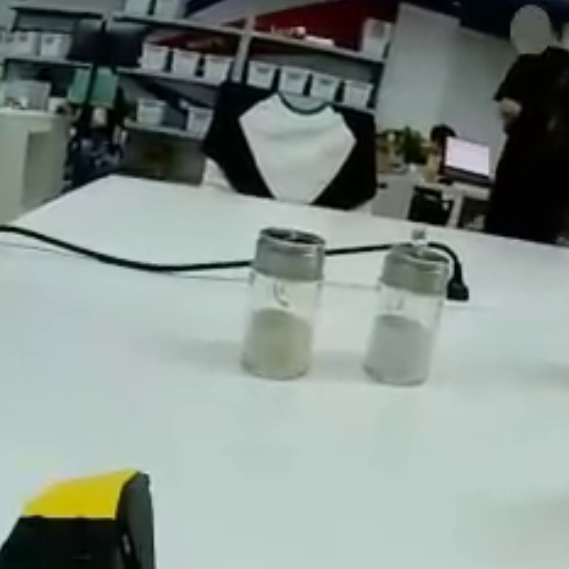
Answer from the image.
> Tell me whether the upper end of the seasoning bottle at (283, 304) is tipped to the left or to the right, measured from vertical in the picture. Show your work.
Ends: upper (295, 231); lower (273, 378)
Result: right
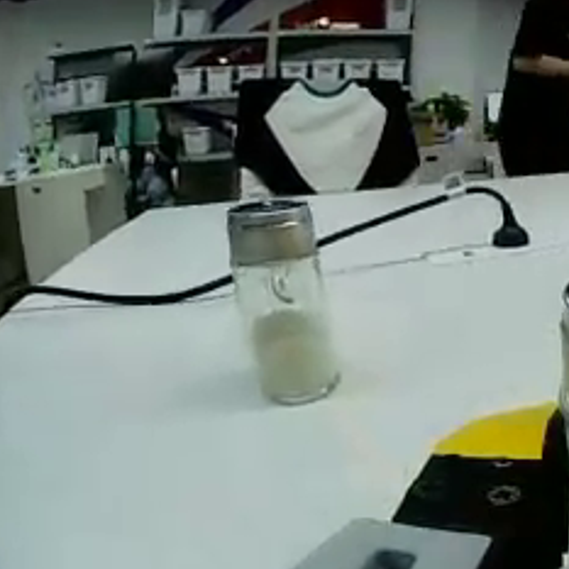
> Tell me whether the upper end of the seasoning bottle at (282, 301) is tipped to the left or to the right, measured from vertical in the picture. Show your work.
Ends: upper (268, 200); lower (305, 401)
Result: left
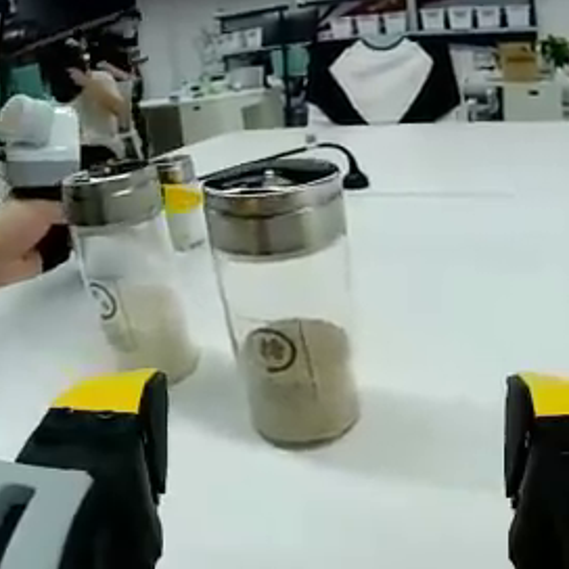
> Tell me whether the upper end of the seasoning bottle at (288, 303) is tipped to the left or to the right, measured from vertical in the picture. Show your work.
Ends: upper (270, 160); lower (311, 443)
Result: left
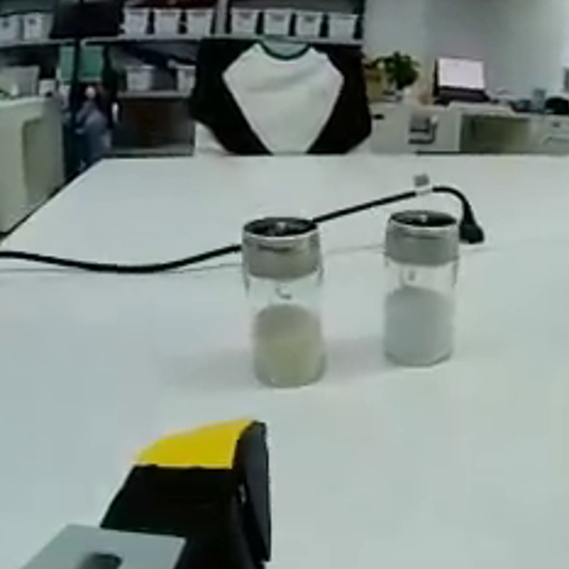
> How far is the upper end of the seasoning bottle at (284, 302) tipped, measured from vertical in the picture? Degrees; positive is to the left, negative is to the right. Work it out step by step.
Ends: upper (279, 217); lower (294, 387)
Result: 5
